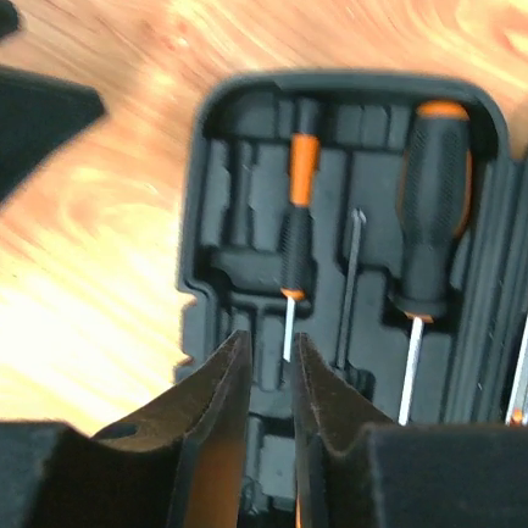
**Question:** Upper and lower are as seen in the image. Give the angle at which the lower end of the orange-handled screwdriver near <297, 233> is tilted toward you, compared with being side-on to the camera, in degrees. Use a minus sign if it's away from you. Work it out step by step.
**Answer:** Ends: lower <287, 361>; upper <308, 99>
Axis, upper to lower (right, down, forward): [-0.06, 0.97, 0.22]
Result: -9

